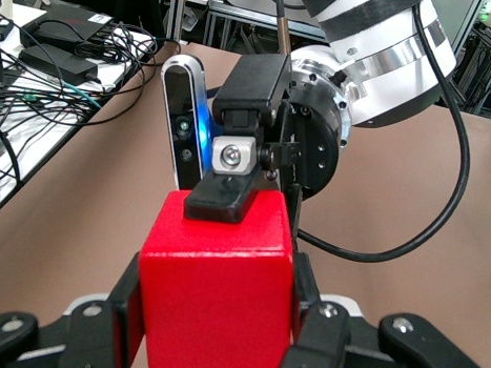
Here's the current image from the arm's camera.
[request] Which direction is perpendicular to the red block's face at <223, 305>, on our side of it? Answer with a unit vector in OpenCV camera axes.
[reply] (0.00, 0.31, -0.95)
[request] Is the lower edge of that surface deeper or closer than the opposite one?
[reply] Deeper.
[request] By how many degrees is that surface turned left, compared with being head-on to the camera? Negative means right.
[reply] 3
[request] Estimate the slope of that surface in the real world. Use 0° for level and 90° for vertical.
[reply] 69°.
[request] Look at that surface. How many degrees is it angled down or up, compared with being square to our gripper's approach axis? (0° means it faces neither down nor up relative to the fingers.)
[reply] Down by 4°.
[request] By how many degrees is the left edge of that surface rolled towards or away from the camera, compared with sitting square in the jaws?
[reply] 0°.
